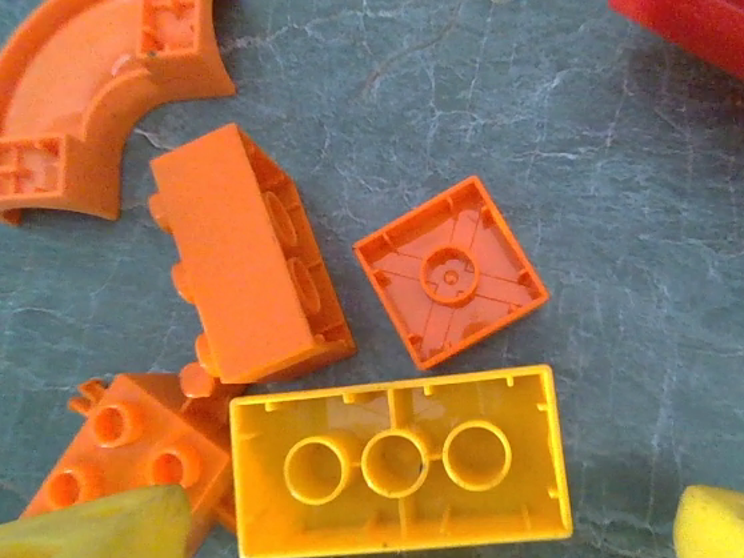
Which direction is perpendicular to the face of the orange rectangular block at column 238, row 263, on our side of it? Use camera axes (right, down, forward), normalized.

x=-0.23, y=-0.16, z=-0.96

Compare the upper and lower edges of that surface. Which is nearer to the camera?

Lower.

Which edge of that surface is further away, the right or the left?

Left.

